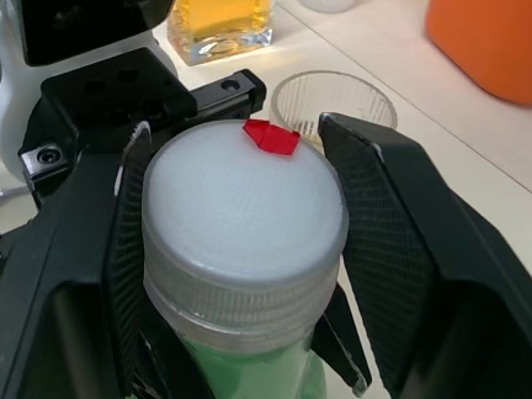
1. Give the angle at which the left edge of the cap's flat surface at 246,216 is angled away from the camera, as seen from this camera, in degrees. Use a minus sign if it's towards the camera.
-6
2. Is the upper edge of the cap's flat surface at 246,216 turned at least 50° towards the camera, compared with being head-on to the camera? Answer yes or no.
no
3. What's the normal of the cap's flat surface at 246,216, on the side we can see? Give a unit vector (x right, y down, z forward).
x=0.11, y=-0.59, z=-0.80
